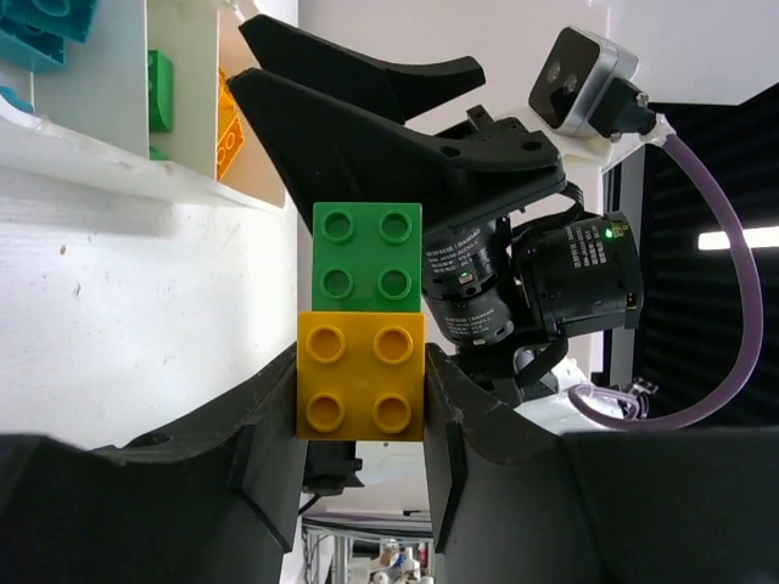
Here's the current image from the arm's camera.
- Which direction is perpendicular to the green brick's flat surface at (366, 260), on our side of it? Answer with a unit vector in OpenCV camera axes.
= (0.02, -0.08, -1.00)
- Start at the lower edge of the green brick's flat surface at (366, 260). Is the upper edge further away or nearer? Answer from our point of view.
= Further away
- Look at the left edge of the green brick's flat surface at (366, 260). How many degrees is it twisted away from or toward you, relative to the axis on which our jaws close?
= 2° toward
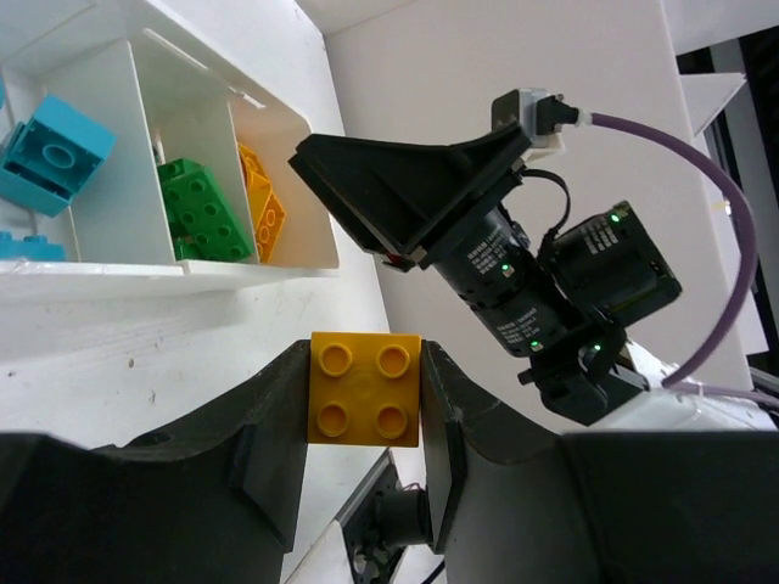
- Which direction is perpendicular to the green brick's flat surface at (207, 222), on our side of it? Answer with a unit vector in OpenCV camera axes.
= (-0.07, 0.35, -0.93)
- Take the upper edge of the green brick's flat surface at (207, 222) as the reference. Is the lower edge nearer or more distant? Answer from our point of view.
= More distant
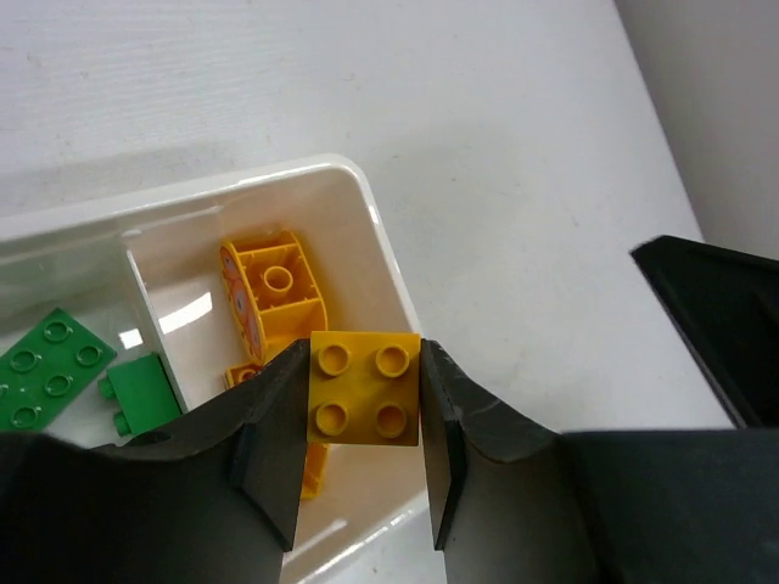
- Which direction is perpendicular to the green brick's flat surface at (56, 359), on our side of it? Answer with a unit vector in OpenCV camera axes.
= (0.48, -0.20, -0.86)
